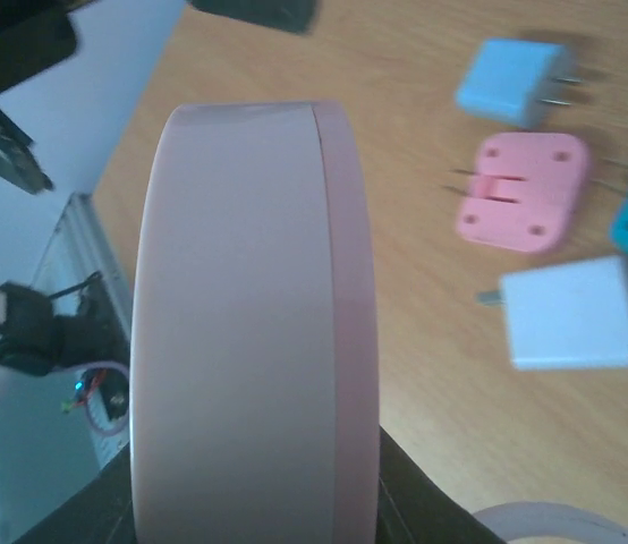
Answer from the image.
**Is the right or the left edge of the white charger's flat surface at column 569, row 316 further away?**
Left

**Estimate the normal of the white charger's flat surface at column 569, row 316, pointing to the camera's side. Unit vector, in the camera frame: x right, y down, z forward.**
(-0.62, -0.17, -0.77)

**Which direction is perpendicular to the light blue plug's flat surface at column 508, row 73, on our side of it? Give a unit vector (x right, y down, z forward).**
(-0.60, -0.17, -0.78)

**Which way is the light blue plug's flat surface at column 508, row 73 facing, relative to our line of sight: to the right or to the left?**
Left

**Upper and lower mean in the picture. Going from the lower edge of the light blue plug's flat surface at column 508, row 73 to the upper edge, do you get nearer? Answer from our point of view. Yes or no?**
No

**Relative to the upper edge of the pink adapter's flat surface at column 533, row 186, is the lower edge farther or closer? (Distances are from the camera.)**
Closer

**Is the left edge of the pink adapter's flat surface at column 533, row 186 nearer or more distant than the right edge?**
More distant

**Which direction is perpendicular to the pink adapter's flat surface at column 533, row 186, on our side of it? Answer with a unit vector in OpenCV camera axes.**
(-0.64, -0.18, -0.75)

